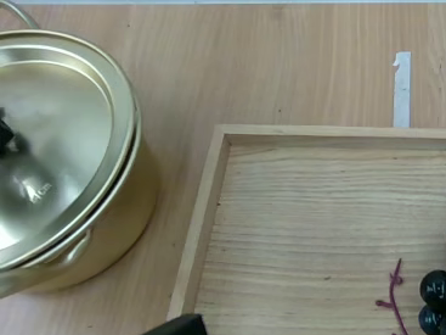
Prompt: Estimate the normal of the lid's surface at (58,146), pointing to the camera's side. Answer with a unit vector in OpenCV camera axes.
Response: x=-0.29, y=-0.53, z=-0.80

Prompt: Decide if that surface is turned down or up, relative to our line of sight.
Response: Up.

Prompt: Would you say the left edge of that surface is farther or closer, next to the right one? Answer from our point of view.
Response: Farther.

